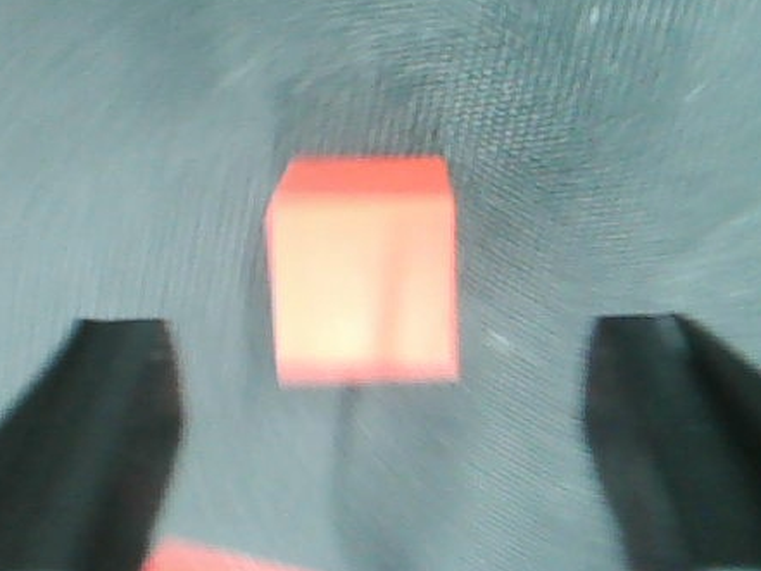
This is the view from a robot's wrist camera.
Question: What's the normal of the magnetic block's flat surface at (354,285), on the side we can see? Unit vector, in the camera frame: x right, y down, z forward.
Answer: (-0.04, 0.33, -0.94)

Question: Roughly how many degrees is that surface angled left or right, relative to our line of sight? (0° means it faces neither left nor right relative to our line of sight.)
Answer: 4 deg left

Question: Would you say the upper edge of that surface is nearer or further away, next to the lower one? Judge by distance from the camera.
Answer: nearer

